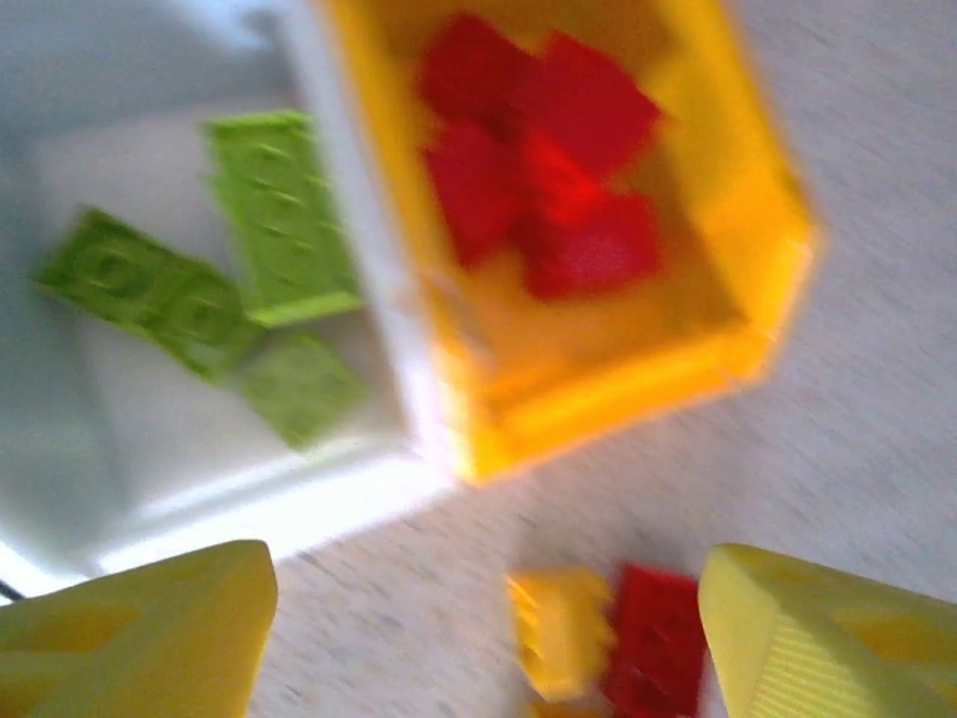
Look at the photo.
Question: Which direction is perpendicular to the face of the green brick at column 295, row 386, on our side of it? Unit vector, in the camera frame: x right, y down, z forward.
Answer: (0.17, -0.05, -0.98)

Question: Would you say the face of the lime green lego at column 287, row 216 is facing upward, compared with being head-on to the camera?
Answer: Yes

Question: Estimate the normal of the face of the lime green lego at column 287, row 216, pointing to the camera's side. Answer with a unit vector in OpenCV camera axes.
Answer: (0.25, -0.12, -0.96)

